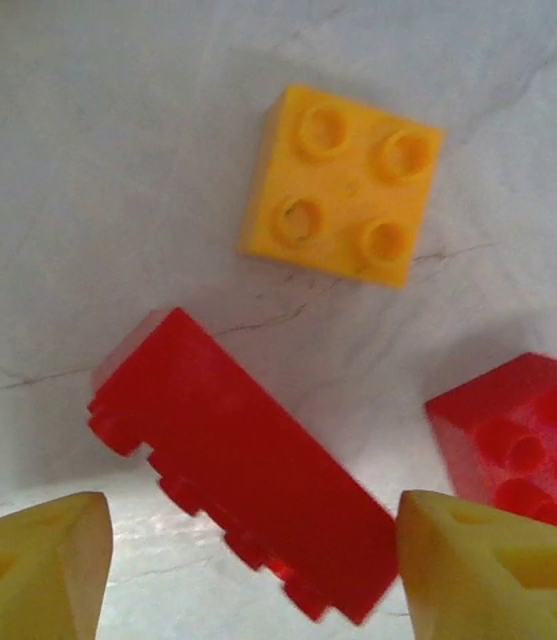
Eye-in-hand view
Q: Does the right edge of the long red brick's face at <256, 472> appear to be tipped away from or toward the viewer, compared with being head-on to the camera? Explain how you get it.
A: Normal (right, down, forward): x=0.34, y=-0.03, z=-0.94
Result: away
